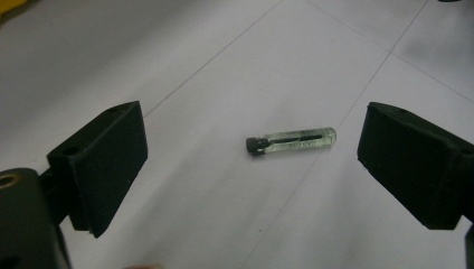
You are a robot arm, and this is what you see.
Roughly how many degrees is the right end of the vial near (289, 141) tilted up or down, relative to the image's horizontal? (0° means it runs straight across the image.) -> 7 degrees up.
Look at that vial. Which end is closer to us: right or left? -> Left.
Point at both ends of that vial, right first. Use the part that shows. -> (336, 135) and (246, 147)
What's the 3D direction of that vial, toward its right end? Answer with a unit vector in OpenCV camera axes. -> [0.98, -0.12, 0.15]
